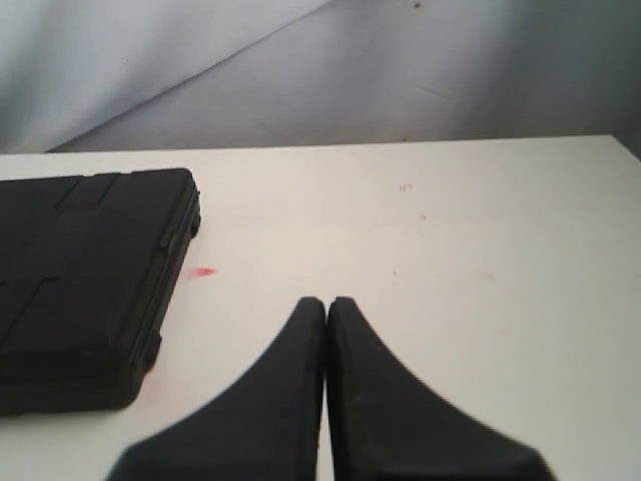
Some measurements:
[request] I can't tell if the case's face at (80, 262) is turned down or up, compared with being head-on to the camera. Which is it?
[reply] up
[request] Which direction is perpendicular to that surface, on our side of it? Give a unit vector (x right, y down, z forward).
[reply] [-0.04, -0.84, -0.55]
